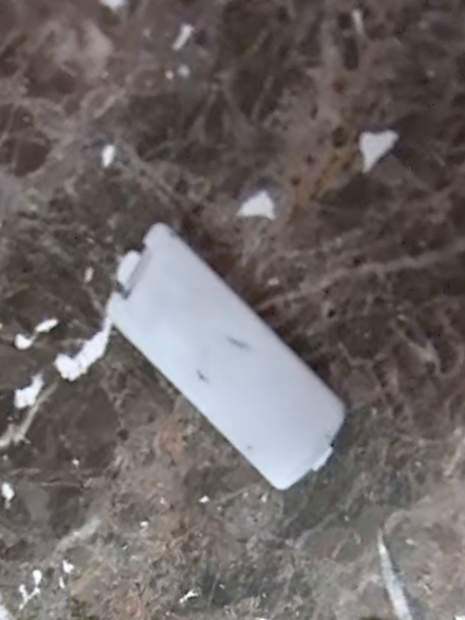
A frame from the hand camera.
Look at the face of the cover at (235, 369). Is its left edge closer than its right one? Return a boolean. false
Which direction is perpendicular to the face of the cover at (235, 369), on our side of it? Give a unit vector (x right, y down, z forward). [-0.33, 0.02, -0.94]
